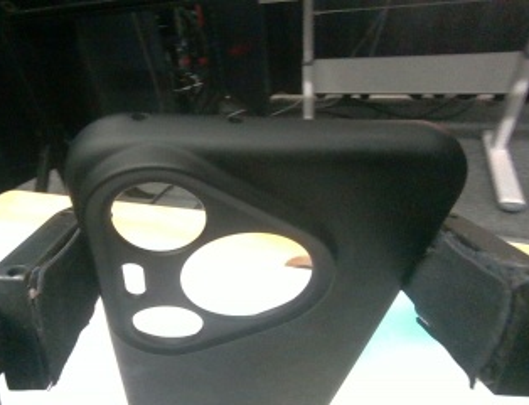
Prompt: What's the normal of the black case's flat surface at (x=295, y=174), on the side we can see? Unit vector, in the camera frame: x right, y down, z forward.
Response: [0.15, 0.52, -0.84]

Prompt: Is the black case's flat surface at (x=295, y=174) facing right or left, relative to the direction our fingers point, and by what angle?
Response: 2 degrees right

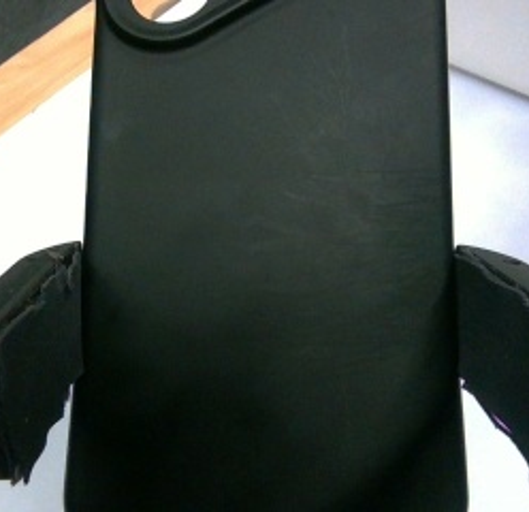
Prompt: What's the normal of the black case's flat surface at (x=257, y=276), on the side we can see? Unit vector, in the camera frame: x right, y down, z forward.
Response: [0.09, -0.10, -0.99]

